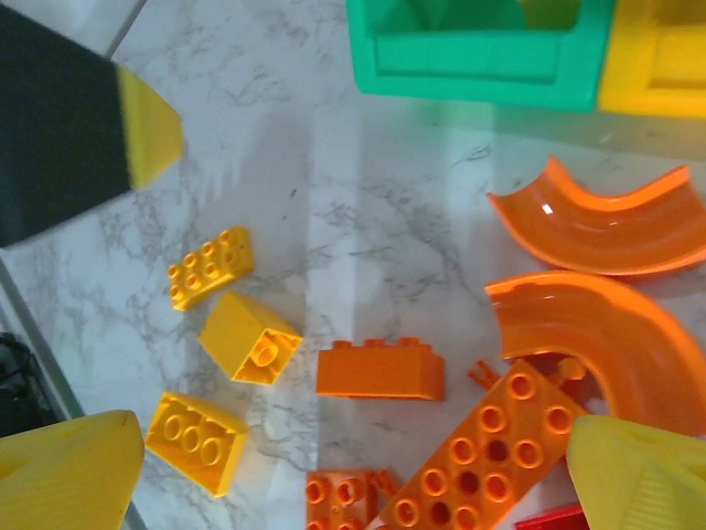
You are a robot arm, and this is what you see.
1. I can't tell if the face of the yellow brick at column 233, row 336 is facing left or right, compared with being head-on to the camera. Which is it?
left
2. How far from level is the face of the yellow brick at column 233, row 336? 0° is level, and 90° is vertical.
1 degree
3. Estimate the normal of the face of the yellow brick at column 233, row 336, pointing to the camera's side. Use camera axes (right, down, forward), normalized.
[-0.48, -0.31, -0.82]
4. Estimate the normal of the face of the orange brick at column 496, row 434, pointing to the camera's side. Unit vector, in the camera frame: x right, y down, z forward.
[-0.49, -0.30, -0.82]
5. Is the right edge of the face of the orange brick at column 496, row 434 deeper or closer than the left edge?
closer
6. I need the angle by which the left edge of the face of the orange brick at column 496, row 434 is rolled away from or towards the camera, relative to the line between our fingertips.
29 degrees away from the camera
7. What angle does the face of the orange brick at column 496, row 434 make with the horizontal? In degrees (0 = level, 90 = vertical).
1 degree
